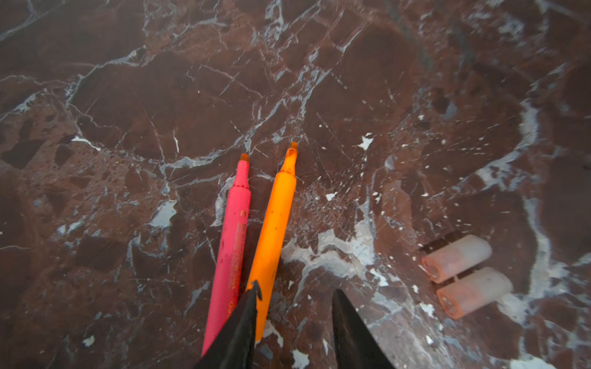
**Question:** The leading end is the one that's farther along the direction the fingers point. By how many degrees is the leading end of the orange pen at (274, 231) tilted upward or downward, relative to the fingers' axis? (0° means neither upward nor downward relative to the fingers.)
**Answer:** up by 46 degrees

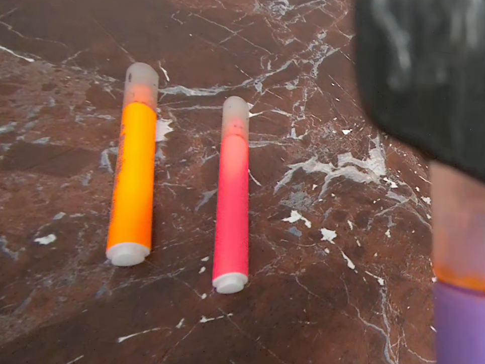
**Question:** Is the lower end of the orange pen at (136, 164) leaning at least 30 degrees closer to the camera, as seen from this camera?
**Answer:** yes

